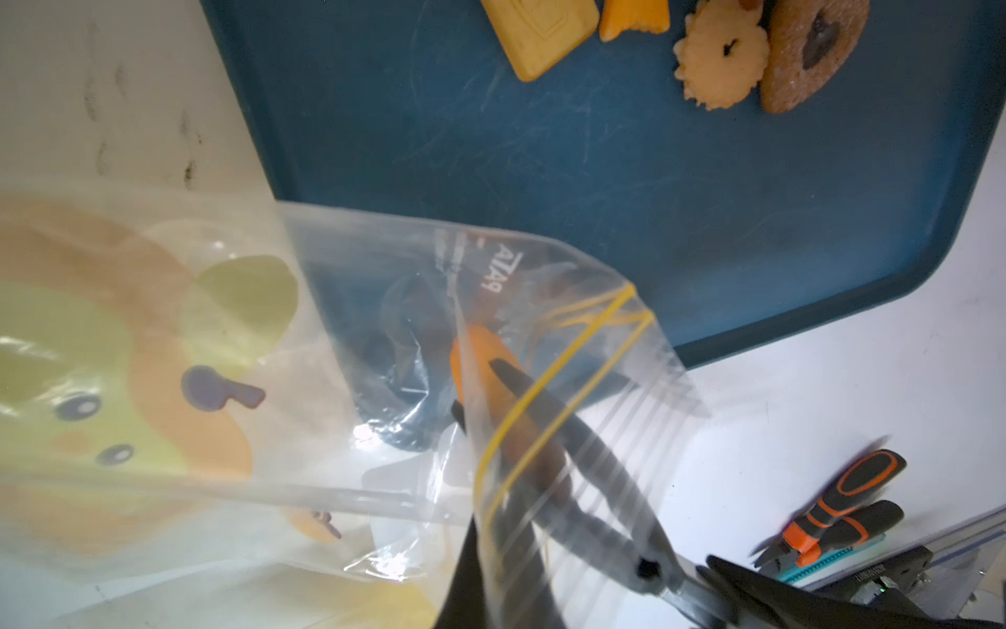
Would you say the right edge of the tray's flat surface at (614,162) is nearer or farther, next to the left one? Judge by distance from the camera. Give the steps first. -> Normal (right, down, forward): (0.25, 0.37, -0.90)
Result: farther
